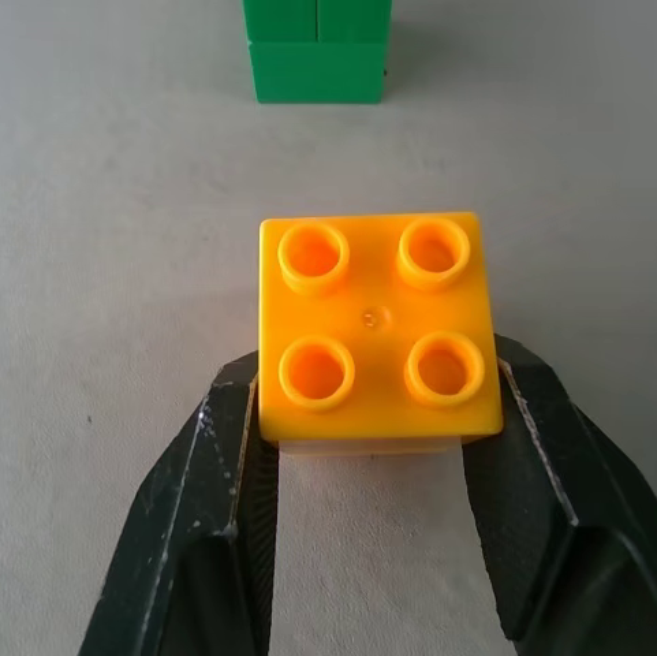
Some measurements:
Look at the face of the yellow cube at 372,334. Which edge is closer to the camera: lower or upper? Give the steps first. Normal (right, down, forward): x=-0.02, y=-0.31, z=-0.95
Result: The lower edge.
